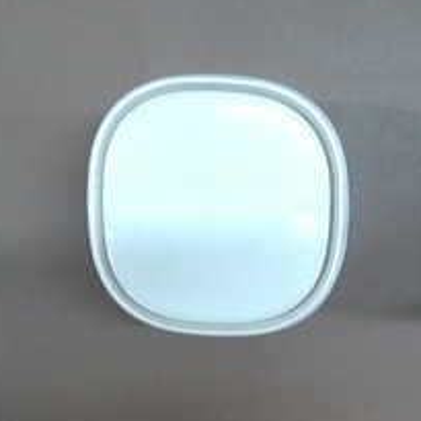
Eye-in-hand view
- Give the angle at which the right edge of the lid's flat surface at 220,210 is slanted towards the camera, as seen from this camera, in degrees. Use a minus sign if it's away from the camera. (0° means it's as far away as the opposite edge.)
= 4
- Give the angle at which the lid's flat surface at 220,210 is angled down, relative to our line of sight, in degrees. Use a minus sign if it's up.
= 2
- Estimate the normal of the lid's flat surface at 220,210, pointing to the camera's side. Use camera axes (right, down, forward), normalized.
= [-0.09, 0.03, -1.00]
